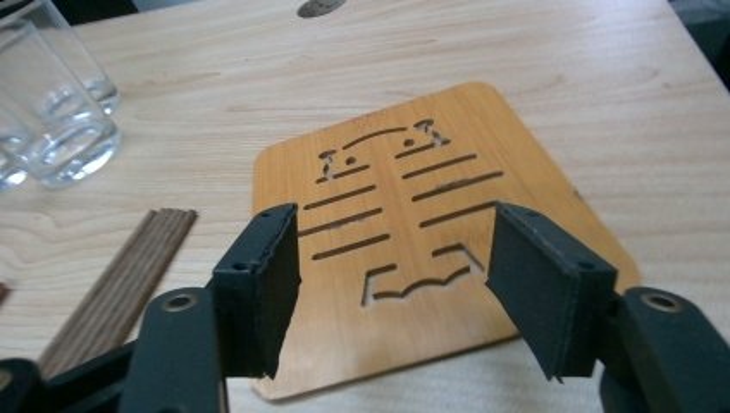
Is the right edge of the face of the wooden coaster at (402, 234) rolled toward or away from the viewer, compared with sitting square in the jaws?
toward
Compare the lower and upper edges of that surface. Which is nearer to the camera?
lower
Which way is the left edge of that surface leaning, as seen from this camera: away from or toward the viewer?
away
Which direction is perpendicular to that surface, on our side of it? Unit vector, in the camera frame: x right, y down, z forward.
x=-0.25, y=-0.62, z=-0.75
